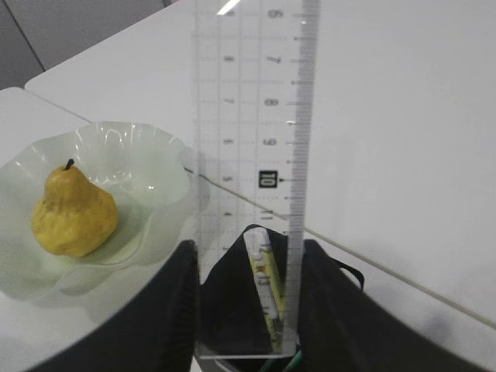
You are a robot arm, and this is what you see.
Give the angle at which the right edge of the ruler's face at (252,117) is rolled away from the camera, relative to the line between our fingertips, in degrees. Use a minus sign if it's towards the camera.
-2
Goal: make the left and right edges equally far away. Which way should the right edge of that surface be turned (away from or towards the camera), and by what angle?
0°
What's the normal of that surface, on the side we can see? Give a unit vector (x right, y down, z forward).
x=-0.01, y=0.30, z=-0.95
